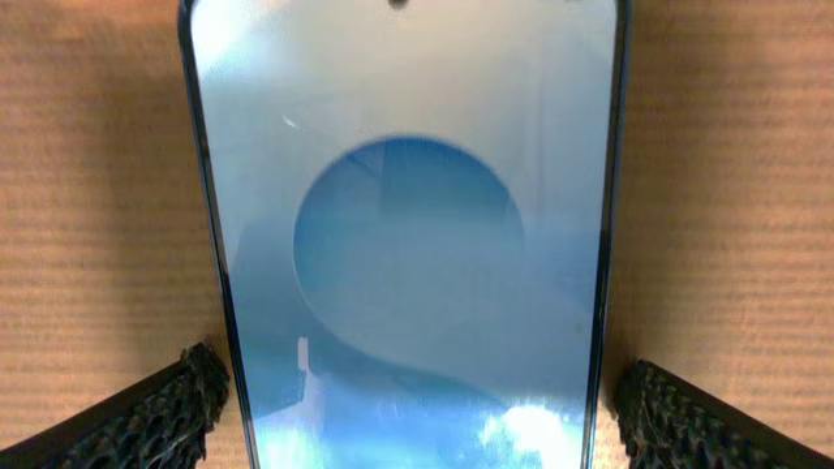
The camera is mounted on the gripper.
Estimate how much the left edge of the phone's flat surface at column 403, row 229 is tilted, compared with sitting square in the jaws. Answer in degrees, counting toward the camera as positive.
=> -1
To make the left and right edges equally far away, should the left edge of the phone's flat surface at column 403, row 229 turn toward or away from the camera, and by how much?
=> turn it 4 degrees toward the camera
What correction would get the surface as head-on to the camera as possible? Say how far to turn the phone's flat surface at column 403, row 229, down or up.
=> turn it 14 degrees up
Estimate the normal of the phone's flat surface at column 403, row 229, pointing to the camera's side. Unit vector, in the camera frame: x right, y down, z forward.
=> (-0.03, 0.25, -0.97)
